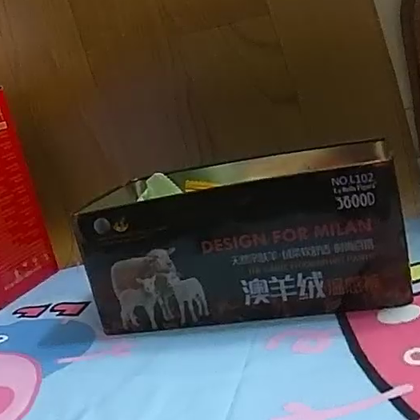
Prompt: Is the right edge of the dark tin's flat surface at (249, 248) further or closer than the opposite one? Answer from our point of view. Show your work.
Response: Normal (right, down, forward): [-0.23, 0.22, -0.95]
Result: Closer.

